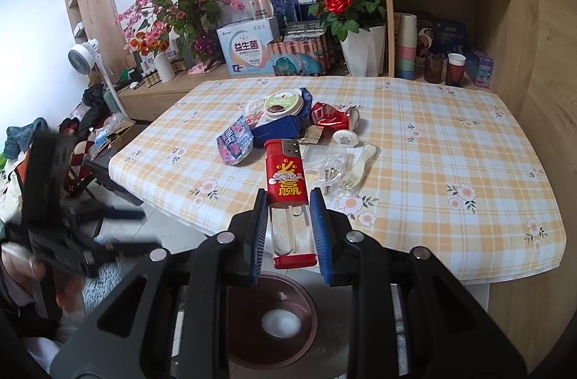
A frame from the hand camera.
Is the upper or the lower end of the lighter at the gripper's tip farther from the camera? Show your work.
Ends: upper (280, 138); lower (297, 268)
Axis, lower to upper (right, down, forward): x=-0.12, y=-0.90, z=0.41
Result: upper
